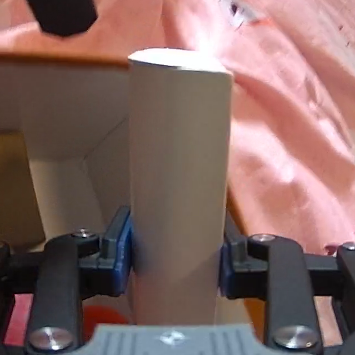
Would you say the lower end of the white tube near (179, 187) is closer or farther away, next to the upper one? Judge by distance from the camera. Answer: Farther away.
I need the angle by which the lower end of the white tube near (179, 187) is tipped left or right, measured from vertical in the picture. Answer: 2 deg left.
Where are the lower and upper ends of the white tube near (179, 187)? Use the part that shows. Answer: (175, 324) and (183, 49)
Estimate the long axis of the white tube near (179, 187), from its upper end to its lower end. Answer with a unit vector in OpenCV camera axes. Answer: (-0.02, 0.93, 0.36)
